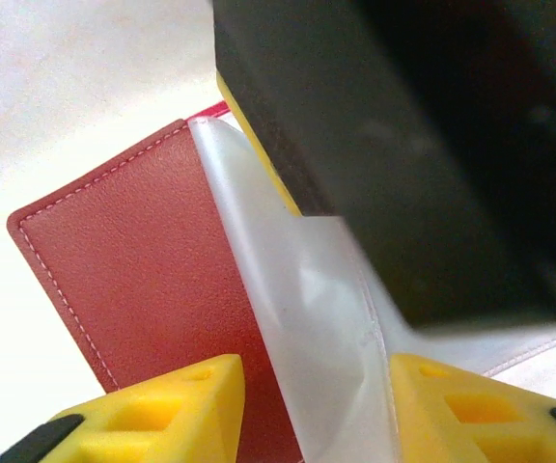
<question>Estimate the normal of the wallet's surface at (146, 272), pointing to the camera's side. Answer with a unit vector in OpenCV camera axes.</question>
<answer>[-0.09, -0.08, -0.99]</answer>
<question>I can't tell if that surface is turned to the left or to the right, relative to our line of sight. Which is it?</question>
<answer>left</answer>
